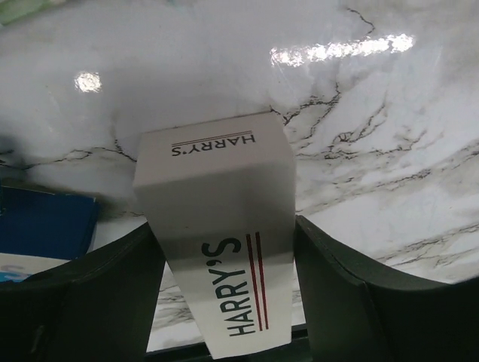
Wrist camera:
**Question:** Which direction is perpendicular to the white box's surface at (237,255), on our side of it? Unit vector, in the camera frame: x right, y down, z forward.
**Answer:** (0.14, 0.62, -0.77)

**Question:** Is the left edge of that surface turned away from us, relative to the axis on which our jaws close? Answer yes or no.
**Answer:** No

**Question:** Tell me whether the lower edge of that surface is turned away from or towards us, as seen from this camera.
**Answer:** Away

